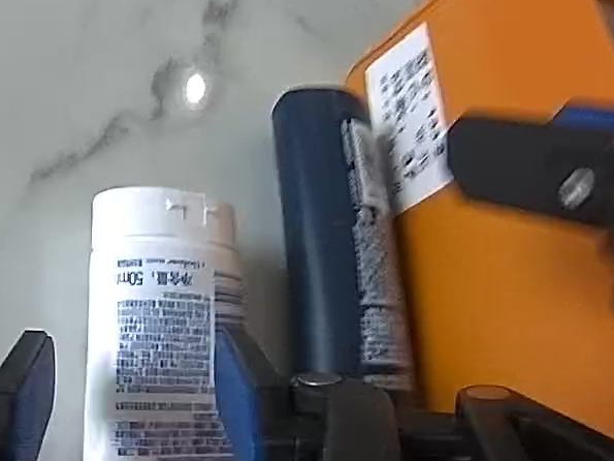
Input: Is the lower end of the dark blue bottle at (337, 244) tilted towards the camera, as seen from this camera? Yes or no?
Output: yes
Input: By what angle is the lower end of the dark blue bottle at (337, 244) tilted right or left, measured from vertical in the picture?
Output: right by 7 degrees
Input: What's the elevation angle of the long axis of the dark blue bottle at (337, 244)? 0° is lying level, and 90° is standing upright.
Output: 3 degrees
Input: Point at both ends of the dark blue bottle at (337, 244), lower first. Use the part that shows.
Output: (352, 404) and (316, 85)
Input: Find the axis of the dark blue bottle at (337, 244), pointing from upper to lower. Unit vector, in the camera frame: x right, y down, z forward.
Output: x=0.10, y=0.92, z=-0.38
